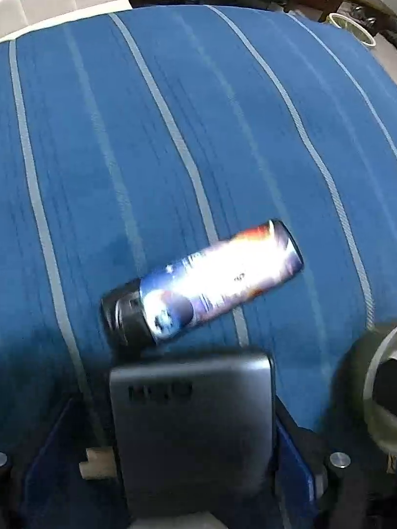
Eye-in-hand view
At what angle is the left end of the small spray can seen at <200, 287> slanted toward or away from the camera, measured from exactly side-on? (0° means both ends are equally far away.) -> toward the camera by 13°
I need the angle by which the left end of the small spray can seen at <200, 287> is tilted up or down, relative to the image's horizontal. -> down by 25°
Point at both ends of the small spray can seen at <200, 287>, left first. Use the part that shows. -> <105, 333> and <295, 243>
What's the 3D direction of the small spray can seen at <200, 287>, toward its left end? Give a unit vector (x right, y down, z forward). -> [-0.89, 0.41, -0.22]
